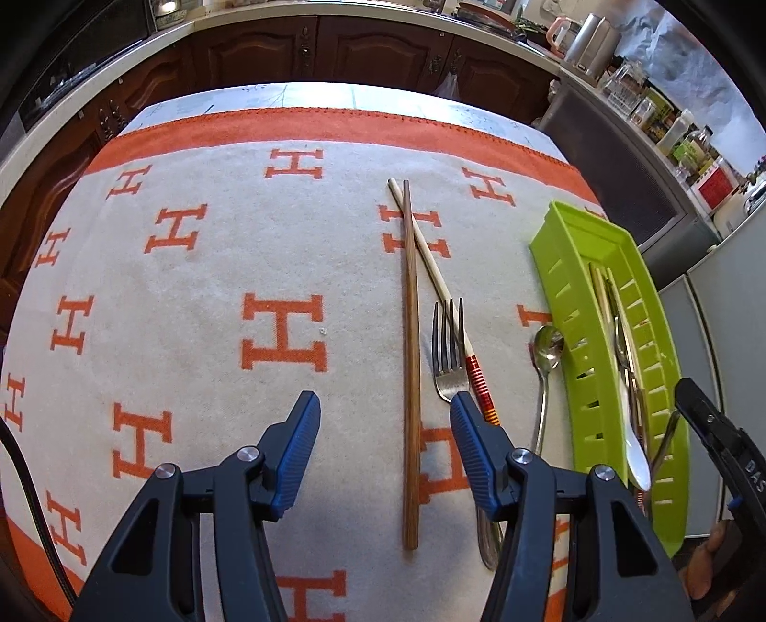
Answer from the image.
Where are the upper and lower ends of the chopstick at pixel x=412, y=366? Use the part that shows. x=406, y=180 and x=409, y=550
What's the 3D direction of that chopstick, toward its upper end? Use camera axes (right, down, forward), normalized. (0.02, -0.90, 0.43)
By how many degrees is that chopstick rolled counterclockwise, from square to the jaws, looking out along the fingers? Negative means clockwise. -2
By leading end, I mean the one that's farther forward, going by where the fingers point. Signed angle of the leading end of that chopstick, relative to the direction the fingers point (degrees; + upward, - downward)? 52
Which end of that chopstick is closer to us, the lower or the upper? Lower
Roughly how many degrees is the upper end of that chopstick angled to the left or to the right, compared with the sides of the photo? 0 degrees
